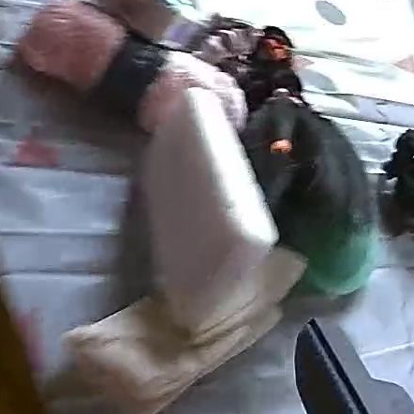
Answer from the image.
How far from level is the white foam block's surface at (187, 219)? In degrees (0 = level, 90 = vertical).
82°
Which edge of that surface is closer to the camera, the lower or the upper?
lower
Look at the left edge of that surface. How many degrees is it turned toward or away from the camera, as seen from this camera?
61° away
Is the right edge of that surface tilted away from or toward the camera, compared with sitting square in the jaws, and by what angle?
65° toward
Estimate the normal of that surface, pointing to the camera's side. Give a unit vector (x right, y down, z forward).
x=-0.85, y=-0.15, z=-0.51
